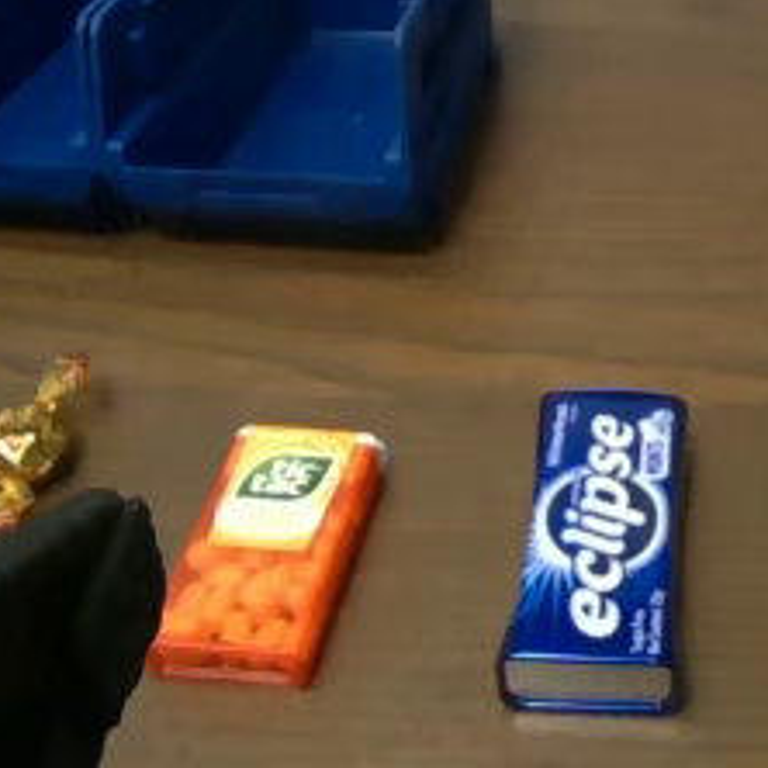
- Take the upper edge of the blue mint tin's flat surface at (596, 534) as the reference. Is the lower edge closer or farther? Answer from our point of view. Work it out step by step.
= Normal (right, down, forward): [-0.14, -0.68, -0.72]
Result: closer
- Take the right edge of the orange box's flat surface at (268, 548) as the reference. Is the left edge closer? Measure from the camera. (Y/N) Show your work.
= Normal (right, down, forward): [-0.15, -0.64, -0.76]
Result: N
